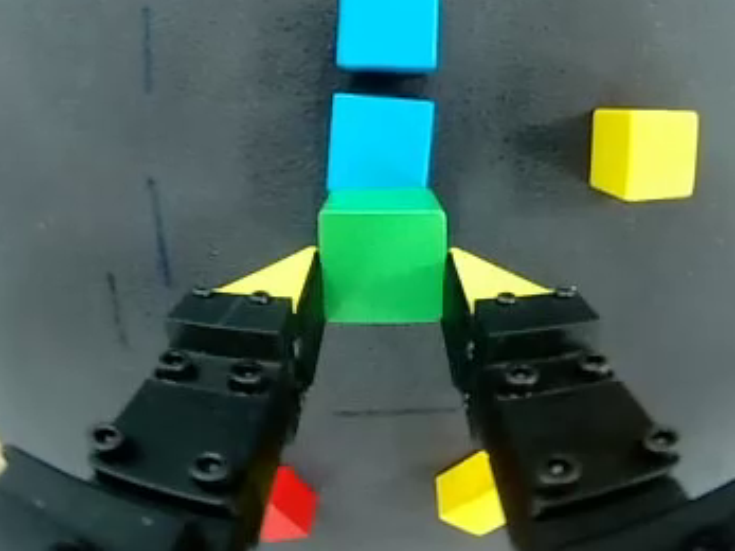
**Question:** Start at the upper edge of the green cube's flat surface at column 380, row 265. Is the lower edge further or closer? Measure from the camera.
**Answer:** further

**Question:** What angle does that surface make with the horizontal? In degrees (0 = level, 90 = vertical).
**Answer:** 0 deg

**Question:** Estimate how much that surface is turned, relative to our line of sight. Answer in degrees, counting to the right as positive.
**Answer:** -2

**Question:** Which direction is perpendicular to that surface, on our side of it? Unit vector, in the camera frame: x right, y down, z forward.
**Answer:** (-0.07, 0.37, -0.93)

